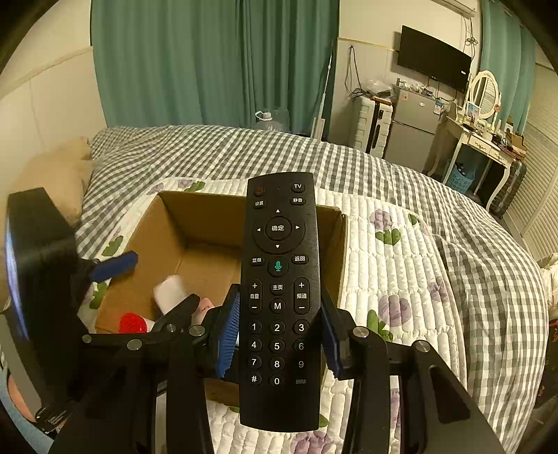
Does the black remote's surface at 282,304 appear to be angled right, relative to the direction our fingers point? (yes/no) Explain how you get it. Normal (right, down, forward): x=-0.13, y=-0.40, z=-0.91
Fingers: x=0.00, y=-0.22, z=0.98
Result: No.
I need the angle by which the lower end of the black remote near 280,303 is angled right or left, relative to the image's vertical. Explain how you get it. Ends: lower 278,432; upper 282,171
Result: 1 degree left.
